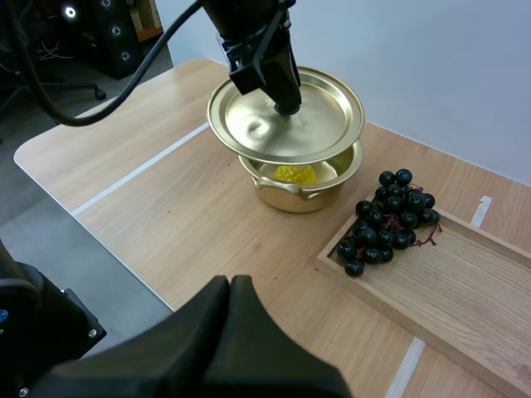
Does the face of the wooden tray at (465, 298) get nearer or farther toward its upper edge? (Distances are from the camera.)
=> Farther
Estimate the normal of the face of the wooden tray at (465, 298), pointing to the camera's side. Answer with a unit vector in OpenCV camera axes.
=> (-0.02, -0.66, -0.75)
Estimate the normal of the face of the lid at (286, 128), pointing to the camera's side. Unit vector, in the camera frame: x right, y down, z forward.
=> (0.06, -0.54, -0.84)
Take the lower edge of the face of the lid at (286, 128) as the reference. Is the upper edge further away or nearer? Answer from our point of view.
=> Further away
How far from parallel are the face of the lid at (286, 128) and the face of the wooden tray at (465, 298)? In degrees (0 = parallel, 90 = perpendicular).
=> 10°
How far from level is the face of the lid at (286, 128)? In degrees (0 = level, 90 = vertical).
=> 10°
